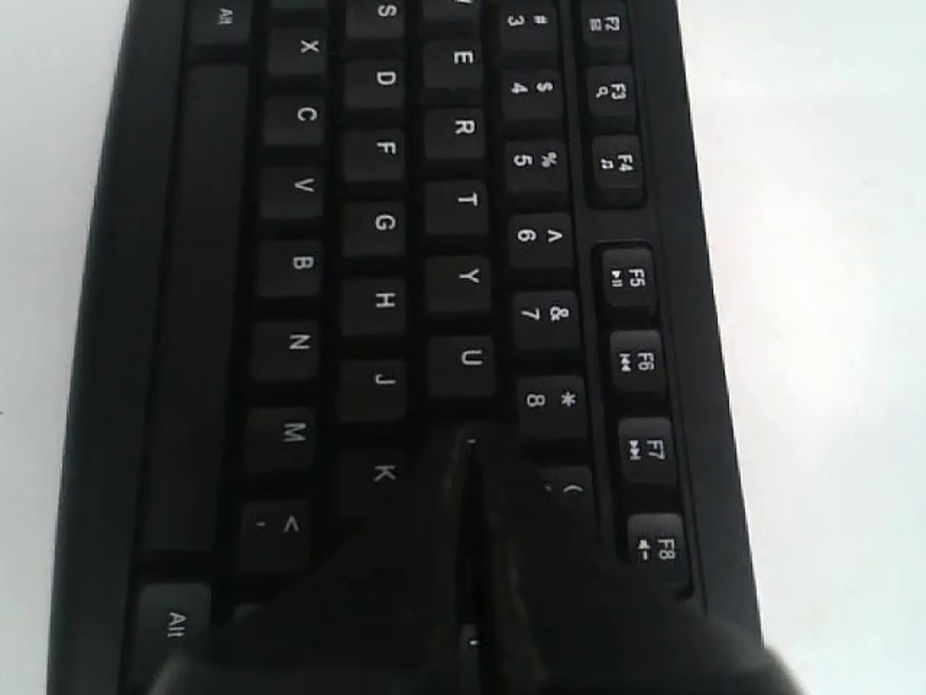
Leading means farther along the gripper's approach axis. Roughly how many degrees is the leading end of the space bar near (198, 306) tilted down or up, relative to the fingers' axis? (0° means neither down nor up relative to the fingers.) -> 53 degrees up
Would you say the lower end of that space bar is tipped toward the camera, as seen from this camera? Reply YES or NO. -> YES
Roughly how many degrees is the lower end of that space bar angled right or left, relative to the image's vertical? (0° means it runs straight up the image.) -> 5 degrees left
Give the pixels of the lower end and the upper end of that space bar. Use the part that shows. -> (176, 551) and (217, 63)
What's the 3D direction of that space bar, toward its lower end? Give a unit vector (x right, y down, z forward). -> [0.03, 0.97, -0.25]
